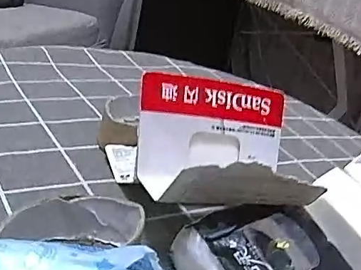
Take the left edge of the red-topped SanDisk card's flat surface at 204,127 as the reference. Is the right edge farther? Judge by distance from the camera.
yes

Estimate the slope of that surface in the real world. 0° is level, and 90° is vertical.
65 deg

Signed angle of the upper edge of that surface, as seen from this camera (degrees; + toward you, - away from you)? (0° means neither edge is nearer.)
3

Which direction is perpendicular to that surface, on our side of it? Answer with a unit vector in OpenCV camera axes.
x=0.43, y=0.06, z=-0.90

